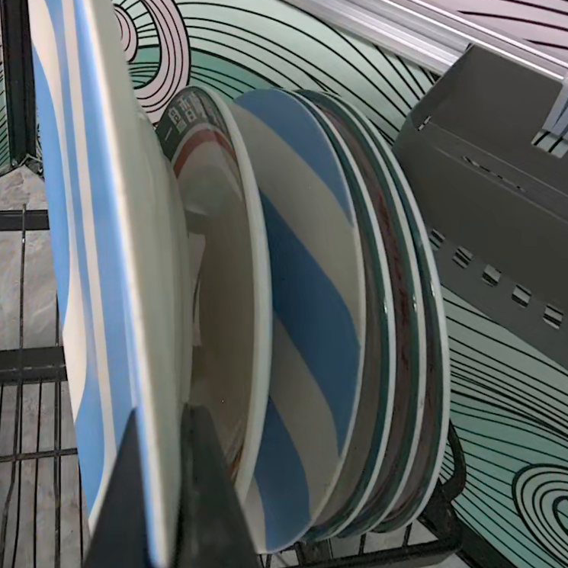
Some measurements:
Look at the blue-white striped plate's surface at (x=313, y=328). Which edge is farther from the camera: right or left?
Left

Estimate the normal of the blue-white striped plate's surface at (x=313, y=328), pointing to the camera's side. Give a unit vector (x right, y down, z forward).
x=-0.82, y=-0.03, z=-0.57

